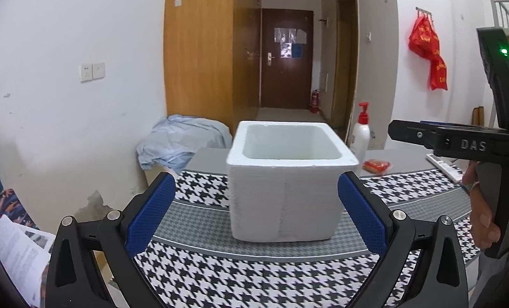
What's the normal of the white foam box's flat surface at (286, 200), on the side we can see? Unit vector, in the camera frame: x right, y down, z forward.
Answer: x=-0.05, y=0.47, z=-0.88
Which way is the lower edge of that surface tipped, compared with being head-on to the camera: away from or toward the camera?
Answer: Away
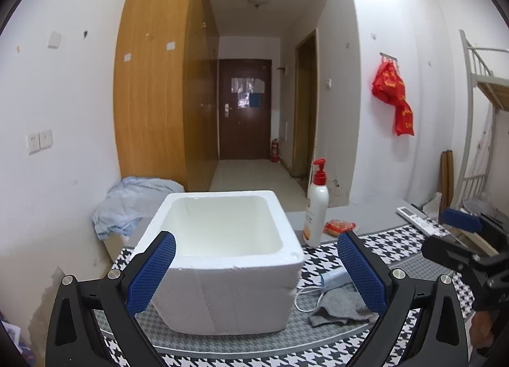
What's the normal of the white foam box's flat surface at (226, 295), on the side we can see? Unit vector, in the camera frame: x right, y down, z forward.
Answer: x=0.15, y=0.36, z=-0.92
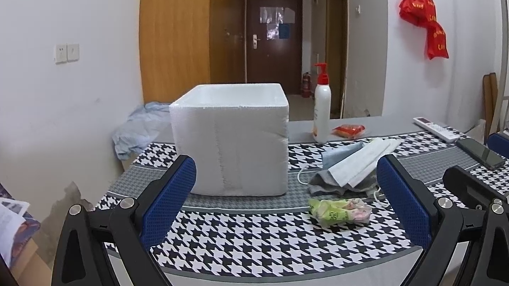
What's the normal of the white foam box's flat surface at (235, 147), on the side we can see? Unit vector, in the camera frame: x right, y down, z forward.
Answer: x=0.01, y=0.44, z=-0.90
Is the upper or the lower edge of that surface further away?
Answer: Lower
